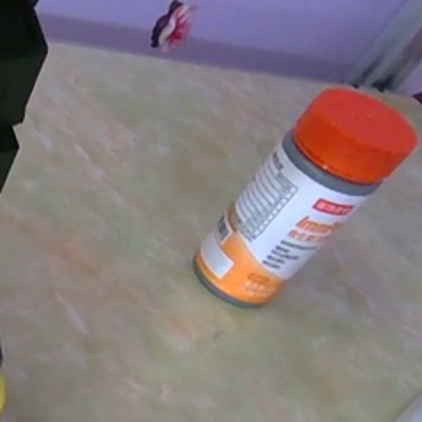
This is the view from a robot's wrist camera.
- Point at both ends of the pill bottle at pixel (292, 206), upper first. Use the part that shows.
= (383, 101) and (217, 295)
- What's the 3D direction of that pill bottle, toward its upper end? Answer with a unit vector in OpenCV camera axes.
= [0.50, -0.75, -0.44]
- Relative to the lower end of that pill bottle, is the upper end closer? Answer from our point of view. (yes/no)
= Yes.
